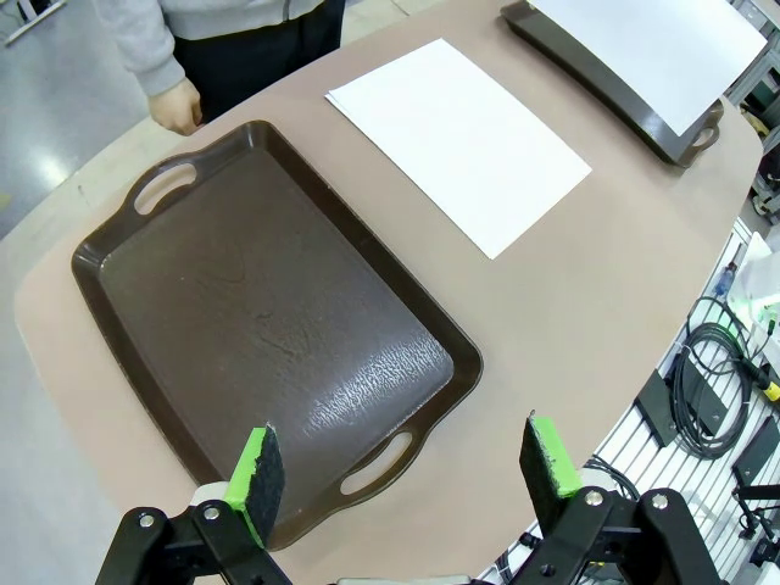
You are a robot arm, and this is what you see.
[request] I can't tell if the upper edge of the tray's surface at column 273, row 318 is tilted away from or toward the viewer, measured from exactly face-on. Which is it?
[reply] away
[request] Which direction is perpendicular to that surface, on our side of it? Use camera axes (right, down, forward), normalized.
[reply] [0.10, -0.31, -0.95]
